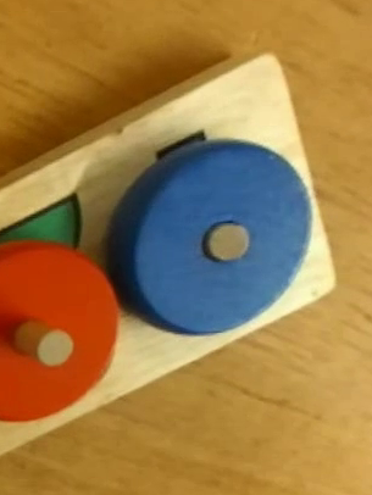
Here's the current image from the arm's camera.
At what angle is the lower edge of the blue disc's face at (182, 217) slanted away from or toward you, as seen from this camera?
Away by 4°.
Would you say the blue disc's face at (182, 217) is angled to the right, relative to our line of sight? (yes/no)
Yes.
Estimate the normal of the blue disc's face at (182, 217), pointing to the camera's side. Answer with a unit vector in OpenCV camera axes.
x=0.37, y=0.10, z=-0.92
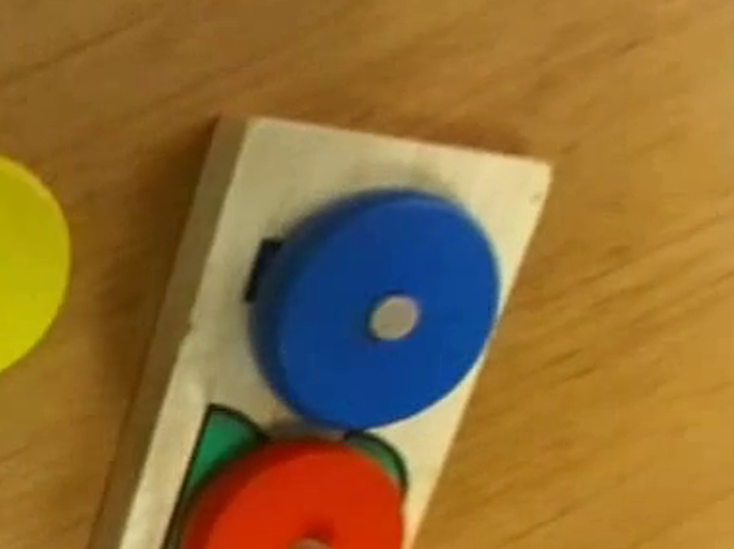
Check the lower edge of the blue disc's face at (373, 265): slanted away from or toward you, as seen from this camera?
Away.
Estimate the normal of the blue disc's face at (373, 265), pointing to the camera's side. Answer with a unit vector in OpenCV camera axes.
x=0.46, y=0.19, z=-0.87
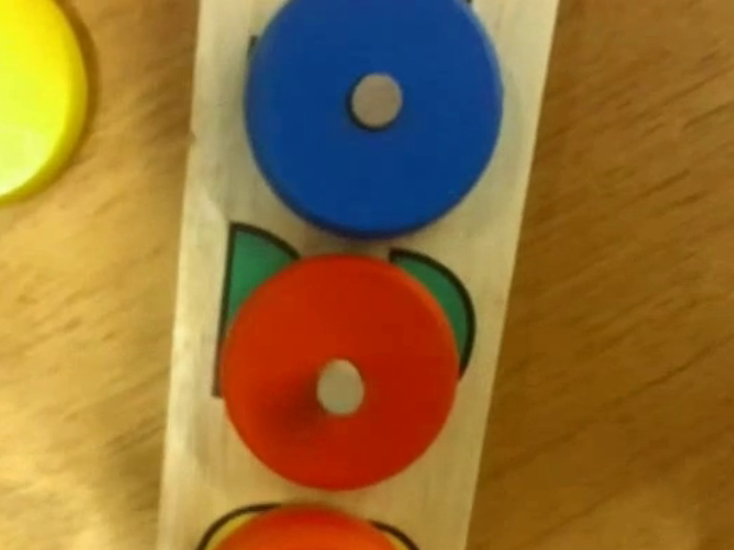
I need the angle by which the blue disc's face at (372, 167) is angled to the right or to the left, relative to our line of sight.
Right by 4°.
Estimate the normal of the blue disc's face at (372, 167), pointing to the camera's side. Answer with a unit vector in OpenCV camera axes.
x=0.06, y=0.09, z=-0.99
